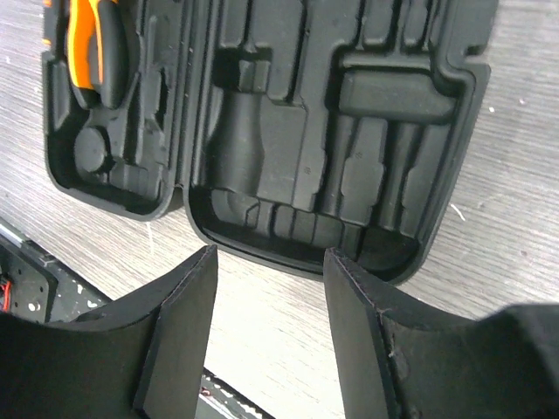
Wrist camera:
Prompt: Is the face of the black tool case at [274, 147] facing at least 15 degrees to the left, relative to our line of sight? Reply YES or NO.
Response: YES

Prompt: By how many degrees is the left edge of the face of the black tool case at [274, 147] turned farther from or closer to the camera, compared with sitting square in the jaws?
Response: Farther by 28 degrees.

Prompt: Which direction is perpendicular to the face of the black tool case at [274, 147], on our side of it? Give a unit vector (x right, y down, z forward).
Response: (-0.46, 0.12, -0.88)

